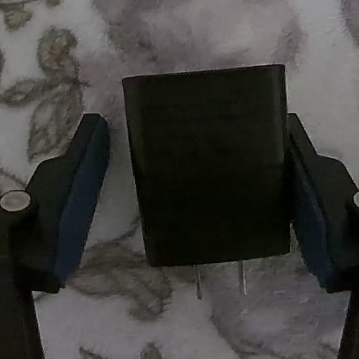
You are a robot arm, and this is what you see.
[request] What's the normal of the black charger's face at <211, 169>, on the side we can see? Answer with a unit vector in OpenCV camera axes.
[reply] x=-0.05, y=0.33, z=-0.94
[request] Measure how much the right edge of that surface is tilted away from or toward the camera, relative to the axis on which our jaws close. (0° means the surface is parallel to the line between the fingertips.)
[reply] 3 degrees toward the camera
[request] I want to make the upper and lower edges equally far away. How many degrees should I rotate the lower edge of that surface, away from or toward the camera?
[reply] Turn it 18 degrees toward the camera
